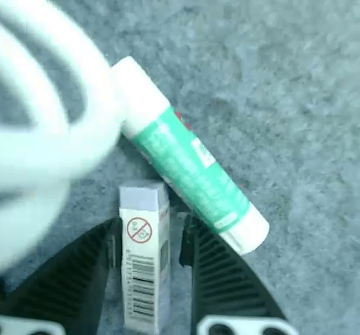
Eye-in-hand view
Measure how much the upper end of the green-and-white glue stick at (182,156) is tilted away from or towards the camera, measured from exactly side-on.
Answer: towards the camera by 16 deg
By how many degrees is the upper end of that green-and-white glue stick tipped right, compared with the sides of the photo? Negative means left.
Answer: -38
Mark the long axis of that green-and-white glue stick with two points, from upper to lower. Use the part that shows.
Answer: (111,67) and (255,248)
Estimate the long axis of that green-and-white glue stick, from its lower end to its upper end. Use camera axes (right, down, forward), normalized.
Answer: [-0.60, -0.75, -0.26]
